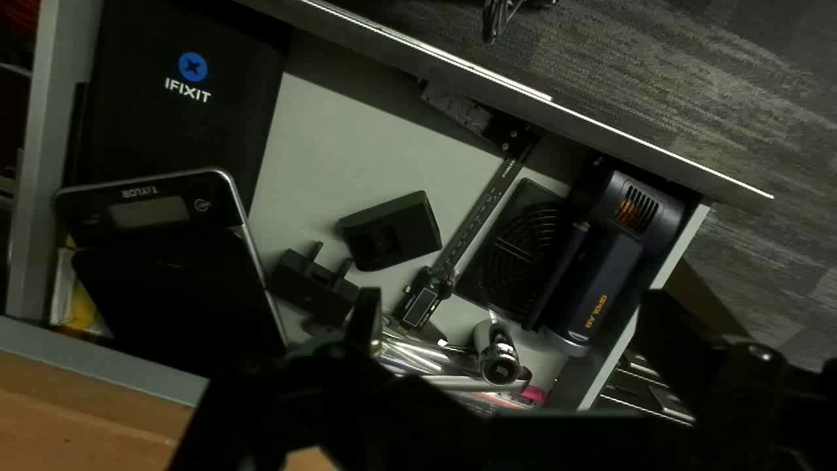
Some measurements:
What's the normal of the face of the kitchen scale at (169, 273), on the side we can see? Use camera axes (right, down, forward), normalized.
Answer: [0.02, 0.39, -0.92]
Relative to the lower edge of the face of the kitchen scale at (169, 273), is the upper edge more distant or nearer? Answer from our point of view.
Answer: Nearer.
